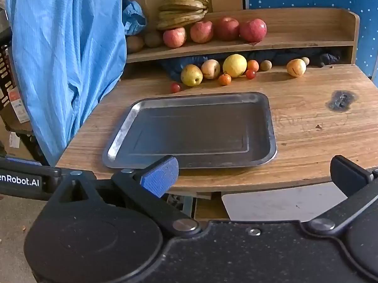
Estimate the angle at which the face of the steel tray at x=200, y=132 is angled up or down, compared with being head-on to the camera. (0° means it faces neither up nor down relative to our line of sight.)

Up by 50°

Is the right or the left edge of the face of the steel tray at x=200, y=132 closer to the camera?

Right

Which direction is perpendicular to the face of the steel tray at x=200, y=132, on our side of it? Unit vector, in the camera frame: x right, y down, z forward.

(-0.22, -0.73, -0.65)

